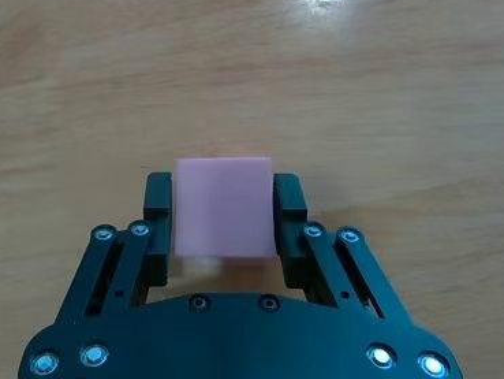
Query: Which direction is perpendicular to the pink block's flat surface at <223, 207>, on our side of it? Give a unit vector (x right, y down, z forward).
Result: [0.01, -0.22, -0.97]
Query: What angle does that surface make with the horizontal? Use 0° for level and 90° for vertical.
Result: 2°
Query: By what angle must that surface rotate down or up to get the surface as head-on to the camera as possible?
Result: turn it 11° down
